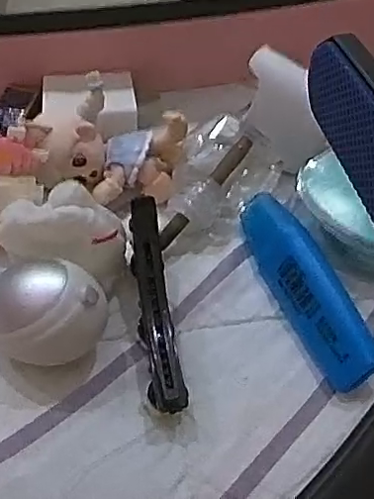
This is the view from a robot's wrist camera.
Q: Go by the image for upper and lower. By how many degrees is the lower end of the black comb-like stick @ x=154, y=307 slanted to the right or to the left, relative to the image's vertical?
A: to the right by 9 deg
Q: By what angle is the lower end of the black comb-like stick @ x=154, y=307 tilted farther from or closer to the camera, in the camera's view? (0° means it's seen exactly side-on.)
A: closer to the camera by 24 deg
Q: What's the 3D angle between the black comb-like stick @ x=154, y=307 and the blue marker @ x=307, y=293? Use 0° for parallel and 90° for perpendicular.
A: 13 deg
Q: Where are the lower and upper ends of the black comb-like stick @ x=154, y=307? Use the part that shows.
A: x=170, y=415 and x=137, y=195
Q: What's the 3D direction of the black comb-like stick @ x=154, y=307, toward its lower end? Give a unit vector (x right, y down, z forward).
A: [0.19, 0.87, -0.46]
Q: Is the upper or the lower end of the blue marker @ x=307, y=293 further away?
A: the upper end
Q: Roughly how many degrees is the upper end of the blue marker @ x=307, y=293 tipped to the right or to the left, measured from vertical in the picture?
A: to the left by 33 deg
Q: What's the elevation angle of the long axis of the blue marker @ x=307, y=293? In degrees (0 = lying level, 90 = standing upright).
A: 1 deg
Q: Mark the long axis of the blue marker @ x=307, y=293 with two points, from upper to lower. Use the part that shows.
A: x=247, y=199 and x=367, y=383
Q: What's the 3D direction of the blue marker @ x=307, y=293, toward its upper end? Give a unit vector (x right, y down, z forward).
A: [-0.36, -0.74, 0.57]
